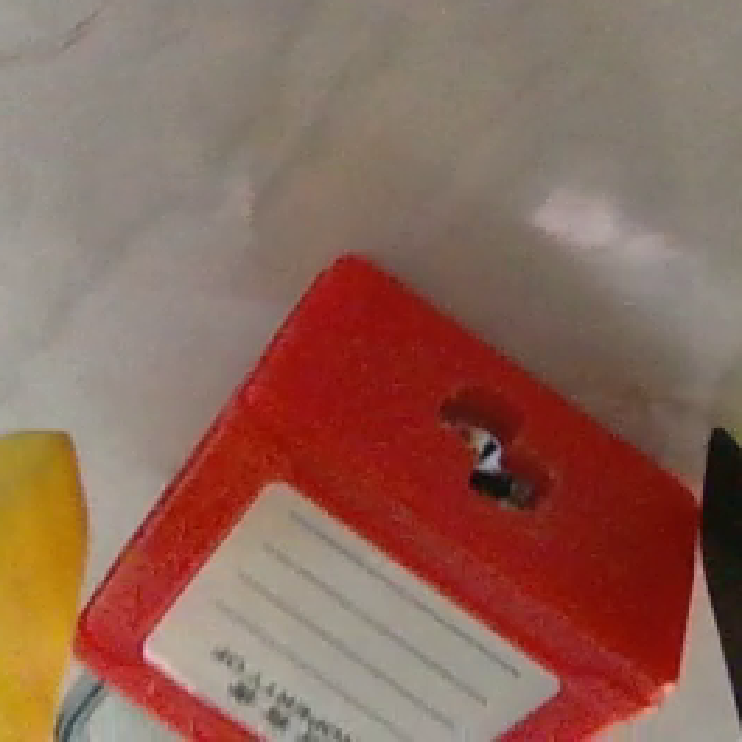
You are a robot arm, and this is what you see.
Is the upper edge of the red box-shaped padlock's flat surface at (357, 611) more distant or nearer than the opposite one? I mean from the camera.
Nearer
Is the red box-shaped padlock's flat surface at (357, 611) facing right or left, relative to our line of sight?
Left
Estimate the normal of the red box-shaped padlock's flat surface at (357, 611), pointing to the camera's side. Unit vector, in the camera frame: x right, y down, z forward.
x=-0.29, y=0.58, z=-0.76
